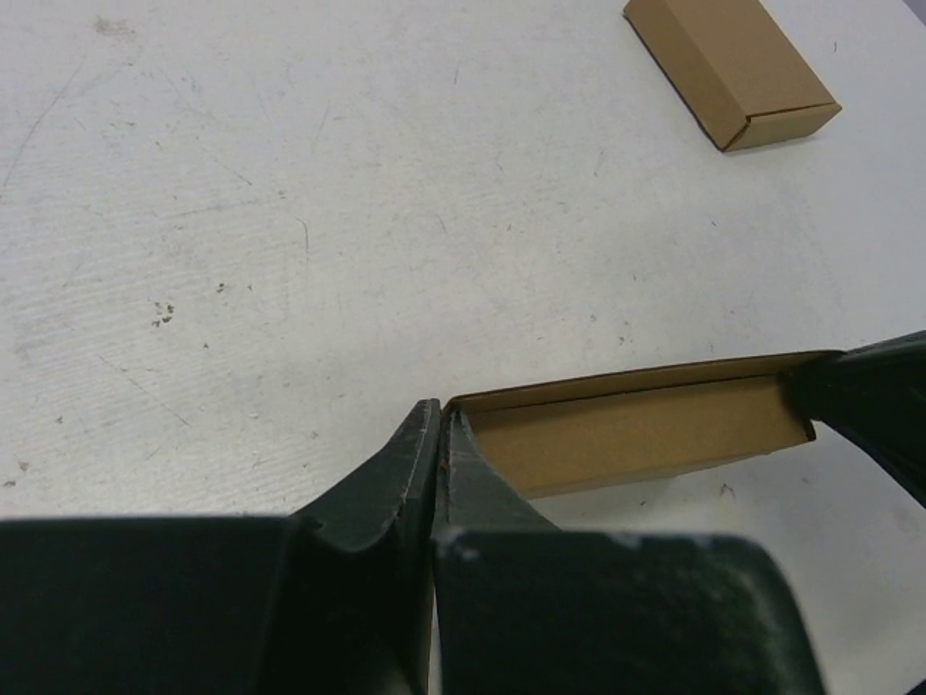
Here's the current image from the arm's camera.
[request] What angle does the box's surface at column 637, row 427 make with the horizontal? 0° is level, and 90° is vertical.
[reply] 20 deg.
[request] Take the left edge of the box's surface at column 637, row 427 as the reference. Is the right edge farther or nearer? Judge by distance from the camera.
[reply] Farther.
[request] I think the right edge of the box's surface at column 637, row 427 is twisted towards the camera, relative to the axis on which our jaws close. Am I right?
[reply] No.
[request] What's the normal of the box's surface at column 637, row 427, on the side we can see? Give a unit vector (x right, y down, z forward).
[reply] x=0.27, y=-0.07, z=-0.96
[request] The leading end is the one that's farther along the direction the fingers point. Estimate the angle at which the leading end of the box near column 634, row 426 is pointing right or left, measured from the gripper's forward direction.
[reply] Right by 74 deg.
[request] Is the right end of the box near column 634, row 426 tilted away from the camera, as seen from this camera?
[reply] Yes.
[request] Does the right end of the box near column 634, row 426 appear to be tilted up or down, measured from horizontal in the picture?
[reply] Up.
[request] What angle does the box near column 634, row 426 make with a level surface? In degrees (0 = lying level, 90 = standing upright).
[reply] 1 deg.
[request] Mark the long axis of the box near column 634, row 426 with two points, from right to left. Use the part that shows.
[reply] column 844, row 391 and column 454, row 456
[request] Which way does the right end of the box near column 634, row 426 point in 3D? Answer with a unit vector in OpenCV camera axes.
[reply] x=0.96, y=-0.11, z=0.27
